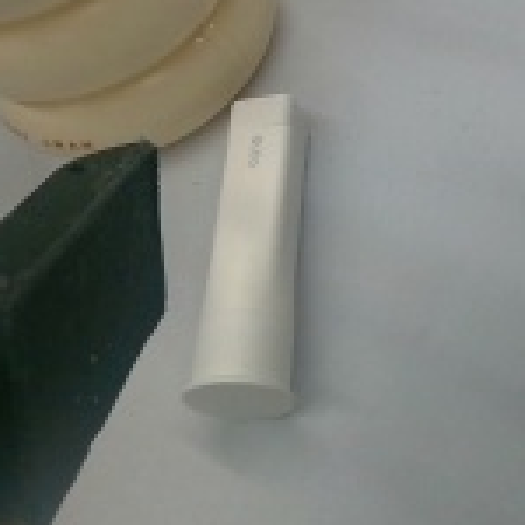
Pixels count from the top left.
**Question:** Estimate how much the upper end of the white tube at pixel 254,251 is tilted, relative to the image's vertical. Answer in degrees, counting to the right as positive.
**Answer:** 7

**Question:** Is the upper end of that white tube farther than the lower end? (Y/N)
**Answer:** Y

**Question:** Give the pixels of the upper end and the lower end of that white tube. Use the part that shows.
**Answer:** 273,94 and 233,417

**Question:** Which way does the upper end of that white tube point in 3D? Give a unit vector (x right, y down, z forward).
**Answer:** x=0.09, y=-0.87, z=0.48

